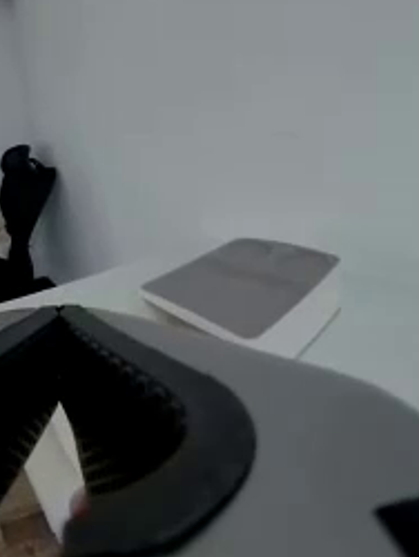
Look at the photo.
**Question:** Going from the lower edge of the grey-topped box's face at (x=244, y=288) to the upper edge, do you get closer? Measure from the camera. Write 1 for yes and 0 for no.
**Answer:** 0

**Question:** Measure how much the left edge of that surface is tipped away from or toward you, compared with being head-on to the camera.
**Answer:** 1° away

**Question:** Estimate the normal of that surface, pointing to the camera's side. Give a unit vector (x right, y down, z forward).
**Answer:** x=-0.04, y=-0.88, z=-0.48

